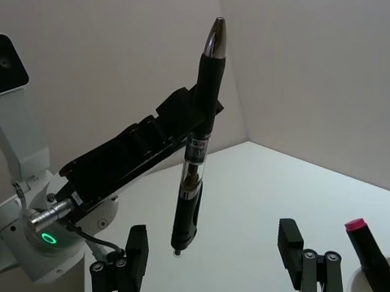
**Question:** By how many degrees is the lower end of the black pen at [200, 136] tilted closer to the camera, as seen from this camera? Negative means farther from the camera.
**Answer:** -34

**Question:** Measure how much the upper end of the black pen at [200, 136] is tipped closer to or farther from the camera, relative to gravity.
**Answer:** Closer by 16°

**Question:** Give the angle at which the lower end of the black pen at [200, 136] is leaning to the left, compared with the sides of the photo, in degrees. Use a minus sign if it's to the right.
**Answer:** 10

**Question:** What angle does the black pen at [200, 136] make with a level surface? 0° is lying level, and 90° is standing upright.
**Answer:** 64°

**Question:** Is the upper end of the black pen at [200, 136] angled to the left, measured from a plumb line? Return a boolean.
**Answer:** False

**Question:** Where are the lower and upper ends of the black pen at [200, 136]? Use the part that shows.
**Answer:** [179, 256] and [220, 17]

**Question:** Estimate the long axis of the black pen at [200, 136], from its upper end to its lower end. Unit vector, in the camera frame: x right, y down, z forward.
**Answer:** x=-0.14, y=0.84, z=0.52

